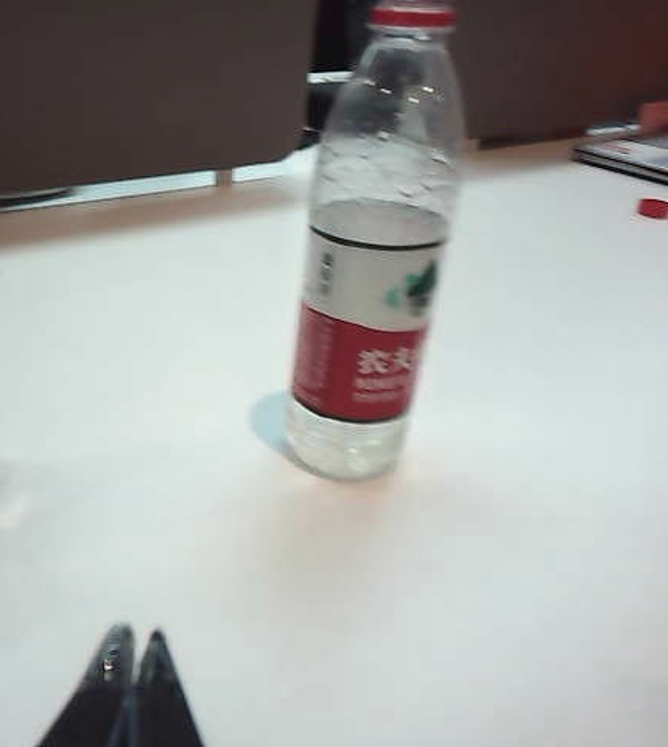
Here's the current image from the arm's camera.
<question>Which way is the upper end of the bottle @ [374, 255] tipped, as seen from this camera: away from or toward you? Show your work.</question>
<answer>Ends: upper [412, 0]; lower [342, 478]
Axis, lower to upper (right, down, forward): [0.11, -0.88, -0.46]
Result: toward</answer>
